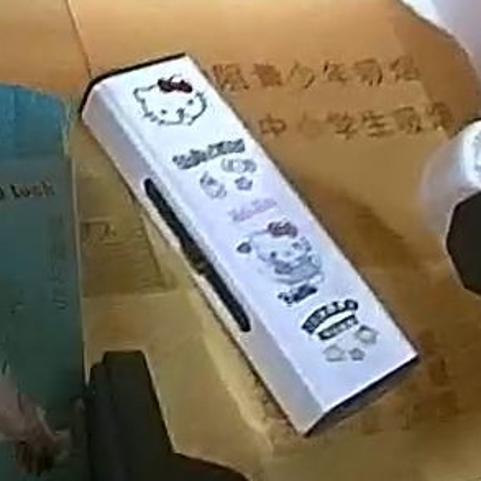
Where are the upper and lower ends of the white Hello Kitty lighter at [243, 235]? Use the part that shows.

[114, 65] and [369, 406]

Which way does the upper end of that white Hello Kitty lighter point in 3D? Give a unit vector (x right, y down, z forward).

[-0.58, -0.77, 0.26]

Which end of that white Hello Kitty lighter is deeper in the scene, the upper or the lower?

The upper end

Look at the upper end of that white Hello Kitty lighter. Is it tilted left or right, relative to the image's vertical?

Left

